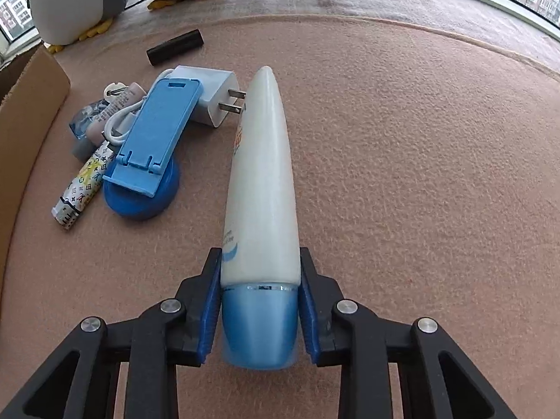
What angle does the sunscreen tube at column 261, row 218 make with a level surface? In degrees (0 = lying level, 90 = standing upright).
4°.
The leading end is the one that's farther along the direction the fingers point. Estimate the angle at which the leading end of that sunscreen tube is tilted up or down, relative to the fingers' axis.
44° up.
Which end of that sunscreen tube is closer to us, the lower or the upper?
Lower.
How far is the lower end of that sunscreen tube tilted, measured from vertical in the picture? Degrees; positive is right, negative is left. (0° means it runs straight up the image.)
-1
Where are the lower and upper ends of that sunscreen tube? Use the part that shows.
column 258, row 369 and column 263, row 66
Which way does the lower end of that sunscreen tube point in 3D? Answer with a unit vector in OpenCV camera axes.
[0.02, 0.90, -0.44]
